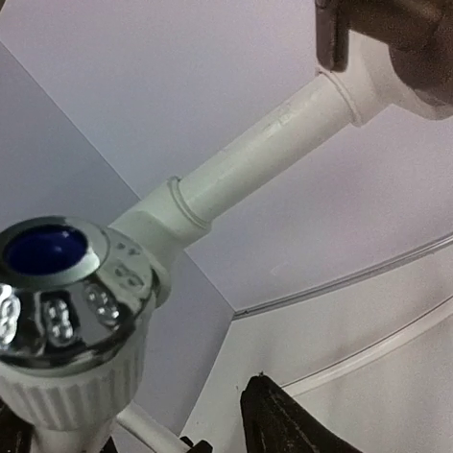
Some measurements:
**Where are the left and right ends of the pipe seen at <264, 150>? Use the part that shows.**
<188, 208> and <340, 92>

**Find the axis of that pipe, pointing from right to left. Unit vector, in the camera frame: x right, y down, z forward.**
(-0.79, 0.54, 0.27)

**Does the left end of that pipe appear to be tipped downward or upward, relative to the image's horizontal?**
down

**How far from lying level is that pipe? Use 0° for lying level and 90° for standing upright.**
1 degree

